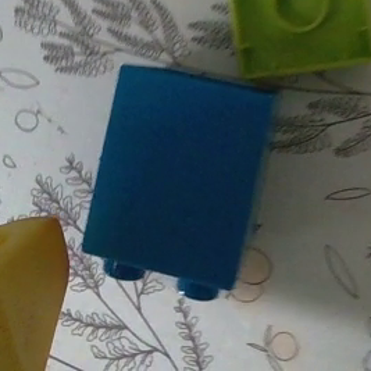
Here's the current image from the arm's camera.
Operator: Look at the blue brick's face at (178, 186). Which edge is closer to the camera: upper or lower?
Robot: Upper.
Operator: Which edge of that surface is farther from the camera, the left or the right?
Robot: Left.
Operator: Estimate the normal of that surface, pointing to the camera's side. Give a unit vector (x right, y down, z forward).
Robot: [-0.20, 0.18, -0.96]
